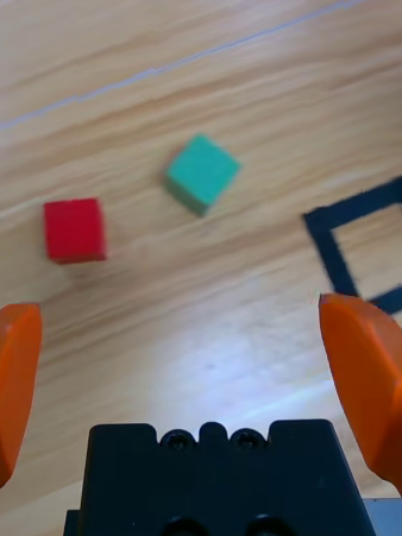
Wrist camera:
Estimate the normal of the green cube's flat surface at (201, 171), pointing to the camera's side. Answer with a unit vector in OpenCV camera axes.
x=0.13, y=-0.15, z=-0.98
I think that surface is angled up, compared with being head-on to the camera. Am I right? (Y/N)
Y
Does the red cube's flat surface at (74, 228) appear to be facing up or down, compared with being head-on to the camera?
up
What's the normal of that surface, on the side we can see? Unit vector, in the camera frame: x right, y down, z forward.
x=0.13, y=-0.12, z=-0.98
